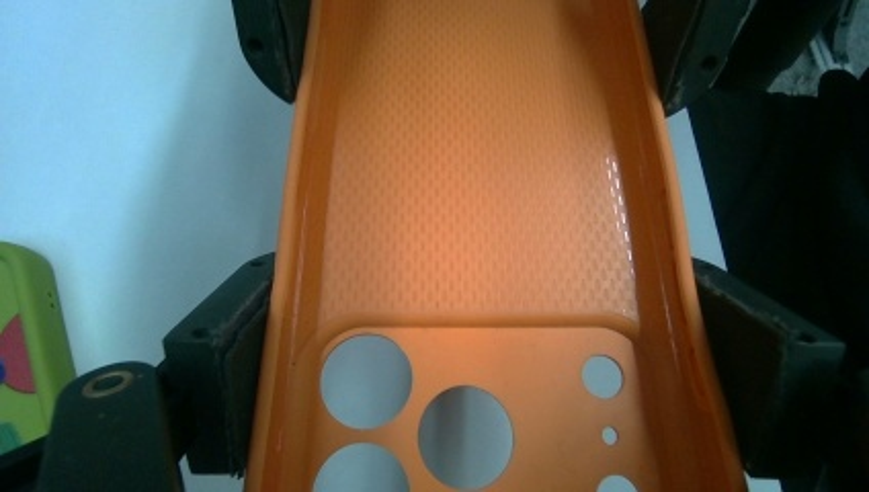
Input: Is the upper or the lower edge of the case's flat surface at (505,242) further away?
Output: Upper
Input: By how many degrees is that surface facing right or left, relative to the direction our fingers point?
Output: 1 deg right
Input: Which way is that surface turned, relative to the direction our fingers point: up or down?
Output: Up
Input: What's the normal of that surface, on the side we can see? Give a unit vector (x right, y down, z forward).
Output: (0.02, -0.35, -0.94)
